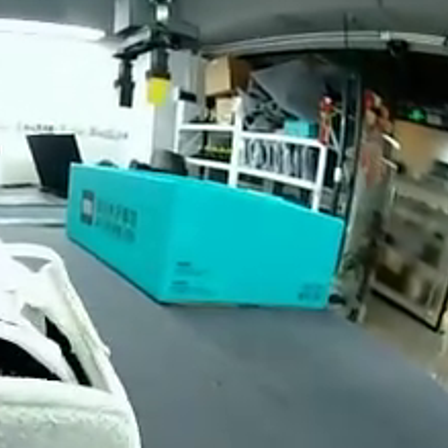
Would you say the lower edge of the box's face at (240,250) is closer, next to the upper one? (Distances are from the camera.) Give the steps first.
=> Normal (right, down, forward): x=0.58, y=0.19, z=-0.80
Result: no
